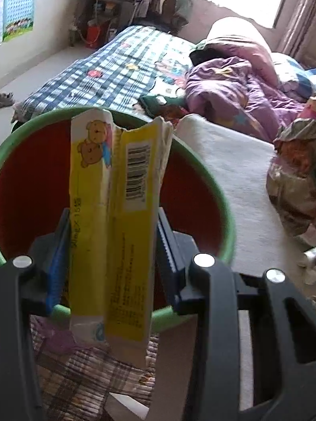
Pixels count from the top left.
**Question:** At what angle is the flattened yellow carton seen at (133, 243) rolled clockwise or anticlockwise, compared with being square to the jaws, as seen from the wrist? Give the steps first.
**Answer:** Ends: upper (139, 116); lower (122, 367)
Axis, lower to upper (right, down, forward): x=0.04, y=-1.00, z=0.08
Fingers: x=-0.17, y=-0.48, z=0.86
Result: 5° clockwise

